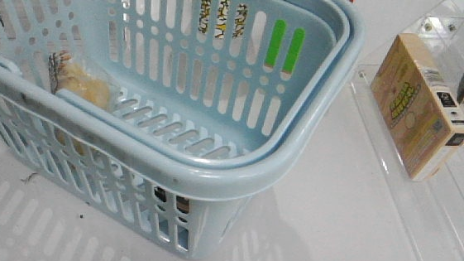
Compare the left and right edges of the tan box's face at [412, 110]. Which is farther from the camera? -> The left edge.
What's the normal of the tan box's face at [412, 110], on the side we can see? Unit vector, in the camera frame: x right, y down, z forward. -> (-0.98, -0.01, -0.20)
